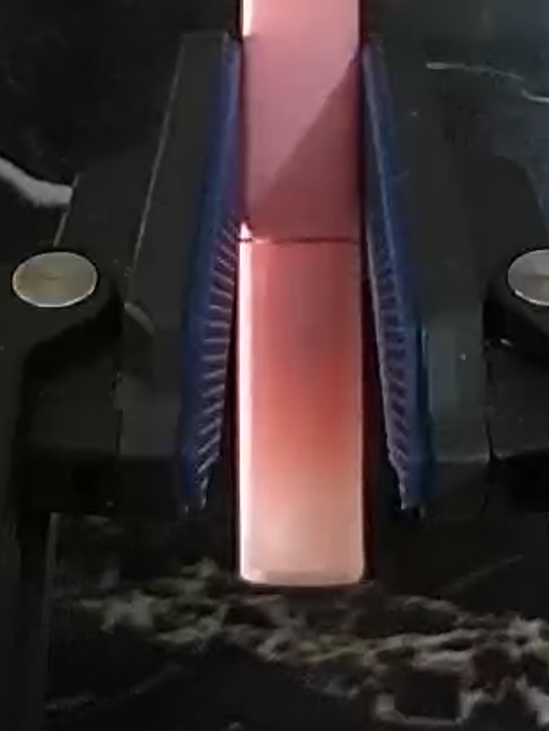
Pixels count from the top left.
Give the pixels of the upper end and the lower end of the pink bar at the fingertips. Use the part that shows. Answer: (304, 237) and (302, 586)
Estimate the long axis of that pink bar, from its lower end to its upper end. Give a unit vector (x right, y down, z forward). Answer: x=0.01, y=-0.98, z=-0.17
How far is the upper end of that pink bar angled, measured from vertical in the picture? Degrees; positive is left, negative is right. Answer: 0
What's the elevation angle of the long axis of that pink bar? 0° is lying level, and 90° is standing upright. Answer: 4 degrees
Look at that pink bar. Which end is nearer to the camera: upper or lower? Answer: Upper
